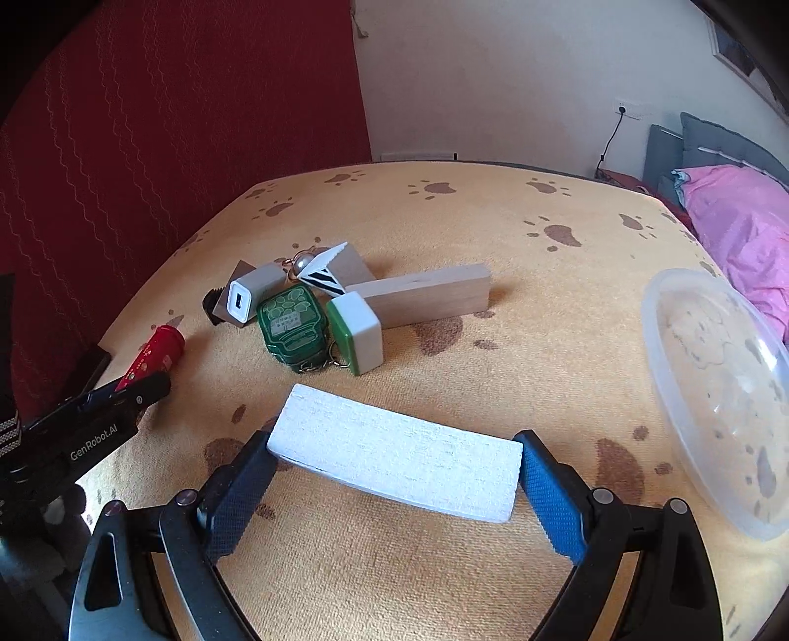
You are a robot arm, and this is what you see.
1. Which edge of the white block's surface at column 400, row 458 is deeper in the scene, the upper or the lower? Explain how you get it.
Normal (right, down, forward): [0.01, -0.59, -0.81]
Result: The upper edge.
